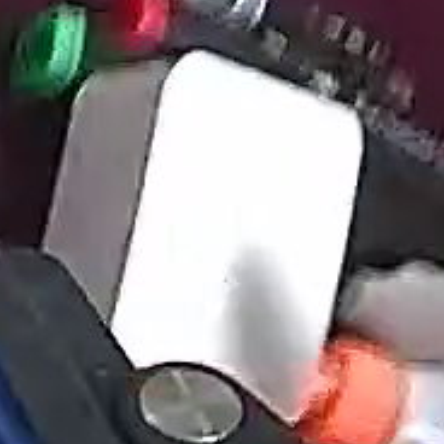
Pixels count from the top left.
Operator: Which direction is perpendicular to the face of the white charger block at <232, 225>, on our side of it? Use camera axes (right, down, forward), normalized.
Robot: (0.68, -0.01, -0.74)
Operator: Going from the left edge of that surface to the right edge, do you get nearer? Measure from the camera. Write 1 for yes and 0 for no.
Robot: 0
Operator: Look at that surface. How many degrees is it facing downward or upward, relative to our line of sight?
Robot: 1° upward
